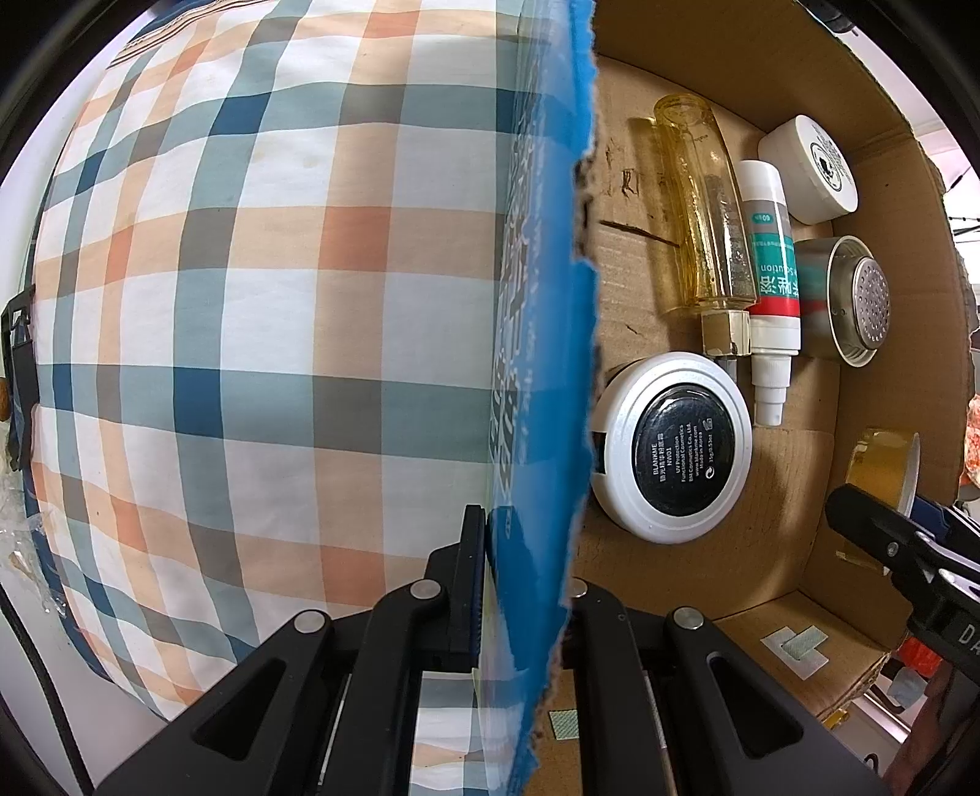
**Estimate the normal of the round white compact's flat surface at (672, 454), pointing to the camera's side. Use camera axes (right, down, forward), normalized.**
[0.11, -0.03, -0.99]

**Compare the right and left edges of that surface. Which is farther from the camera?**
The right edge.

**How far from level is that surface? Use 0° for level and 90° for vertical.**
6 degrees.

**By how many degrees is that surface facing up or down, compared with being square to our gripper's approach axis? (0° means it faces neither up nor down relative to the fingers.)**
14 degrees up.

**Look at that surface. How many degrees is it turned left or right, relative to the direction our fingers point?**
6 degrees right.

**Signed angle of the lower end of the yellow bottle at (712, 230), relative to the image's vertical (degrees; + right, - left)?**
10

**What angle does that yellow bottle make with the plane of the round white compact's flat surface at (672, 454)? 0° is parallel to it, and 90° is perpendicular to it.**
3 degrees.

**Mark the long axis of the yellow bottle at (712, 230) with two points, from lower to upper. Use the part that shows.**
(724, 371) and (677, 93)

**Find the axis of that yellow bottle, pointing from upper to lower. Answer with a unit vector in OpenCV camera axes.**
[0.00, 1.00, 0.03]

